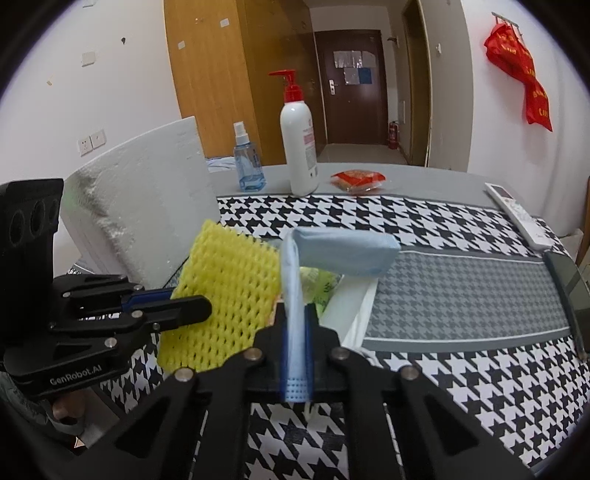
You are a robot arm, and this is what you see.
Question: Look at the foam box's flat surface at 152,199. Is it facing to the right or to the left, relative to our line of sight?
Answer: Right.

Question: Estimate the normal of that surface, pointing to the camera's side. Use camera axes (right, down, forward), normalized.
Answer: x=0.96, y=0.06, z=-0.29

